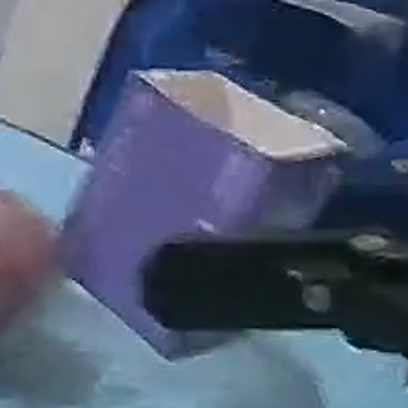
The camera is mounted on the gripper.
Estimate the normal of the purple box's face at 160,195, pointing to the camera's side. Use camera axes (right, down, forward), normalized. x=-0.45, y=-0.10, z=-0.89
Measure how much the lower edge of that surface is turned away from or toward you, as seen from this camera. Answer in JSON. {"direction": "toward", "degrees": 7}
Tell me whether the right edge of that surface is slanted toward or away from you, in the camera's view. toward
